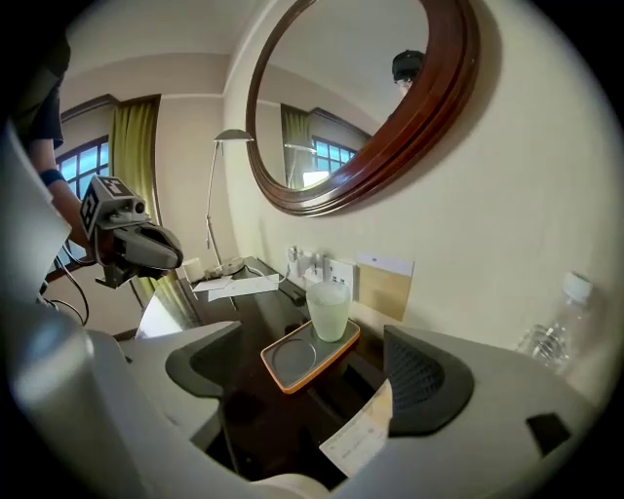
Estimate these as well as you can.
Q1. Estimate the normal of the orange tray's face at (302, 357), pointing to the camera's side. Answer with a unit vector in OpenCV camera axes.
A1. x=-0.09, y=-0.94, z=-0.32

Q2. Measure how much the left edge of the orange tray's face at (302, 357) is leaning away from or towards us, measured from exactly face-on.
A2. 9° away

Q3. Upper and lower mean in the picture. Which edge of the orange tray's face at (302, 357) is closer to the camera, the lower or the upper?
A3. Lower

